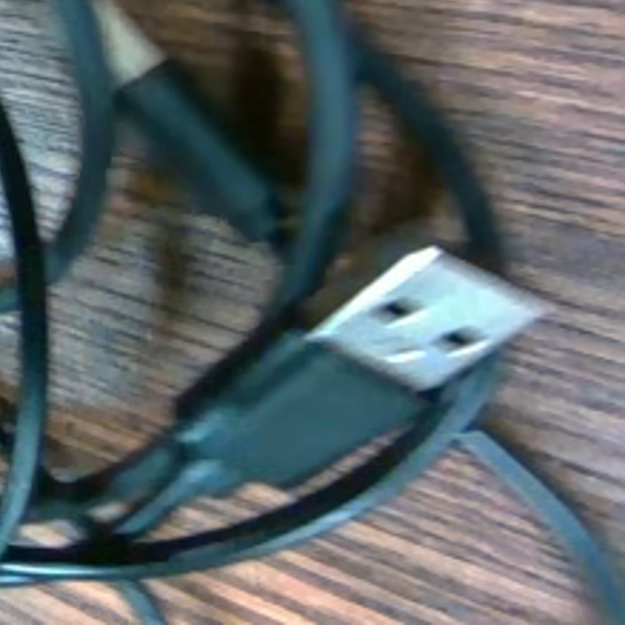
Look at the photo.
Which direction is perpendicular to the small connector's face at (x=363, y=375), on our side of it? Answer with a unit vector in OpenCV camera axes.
(0.16, 0.63, -0.76)
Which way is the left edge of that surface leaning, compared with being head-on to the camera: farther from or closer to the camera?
Closer.
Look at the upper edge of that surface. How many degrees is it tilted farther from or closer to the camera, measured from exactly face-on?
Closer by 43°.
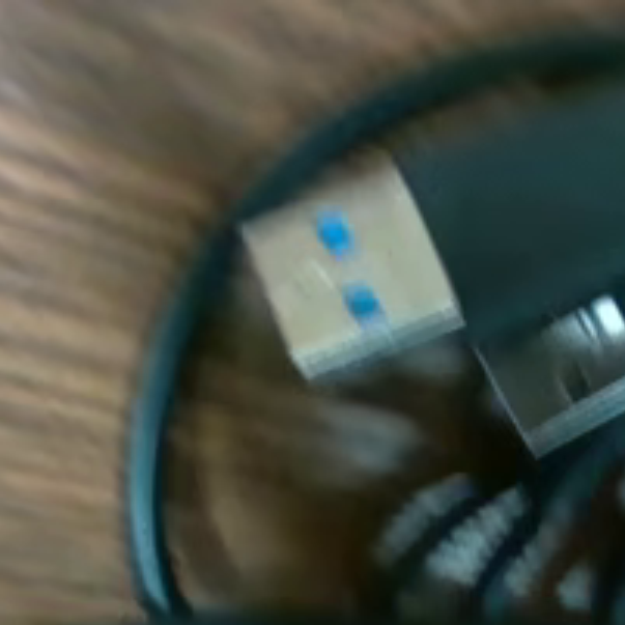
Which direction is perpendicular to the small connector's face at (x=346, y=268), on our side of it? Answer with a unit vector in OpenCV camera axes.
(-0.04, -0.05, -1.00)
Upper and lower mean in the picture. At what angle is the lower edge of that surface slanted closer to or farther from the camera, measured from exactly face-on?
Closer by 5°.
